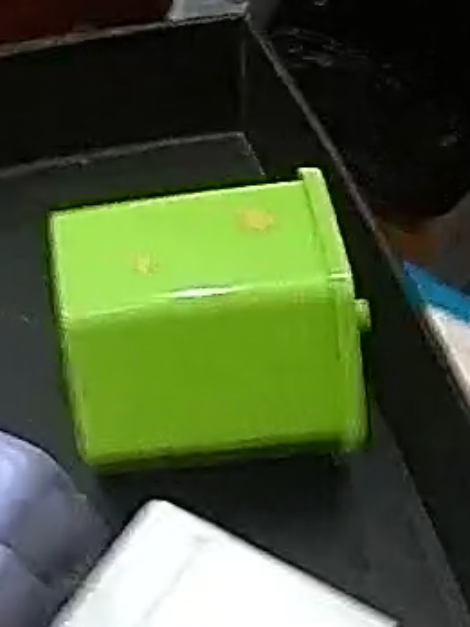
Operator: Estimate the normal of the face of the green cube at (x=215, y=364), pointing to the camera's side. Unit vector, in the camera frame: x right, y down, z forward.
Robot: x=0.04, y=0.30, z=-0.95
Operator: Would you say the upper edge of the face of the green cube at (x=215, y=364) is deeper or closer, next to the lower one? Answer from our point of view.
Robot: closer
